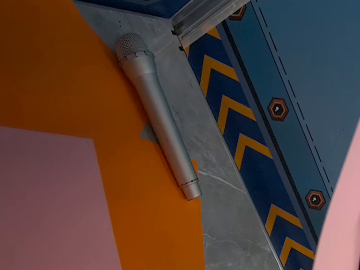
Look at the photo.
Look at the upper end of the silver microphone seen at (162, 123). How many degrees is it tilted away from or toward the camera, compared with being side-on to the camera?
8° away
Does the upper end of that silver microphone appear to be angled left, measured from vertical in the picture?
yes
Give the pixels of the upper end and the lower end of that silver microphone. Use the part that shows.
(125, 33) and (194, 198)
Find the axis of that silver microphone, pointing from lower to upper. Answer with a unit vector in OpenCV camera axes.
(-0.36, -0.93, 0.08)
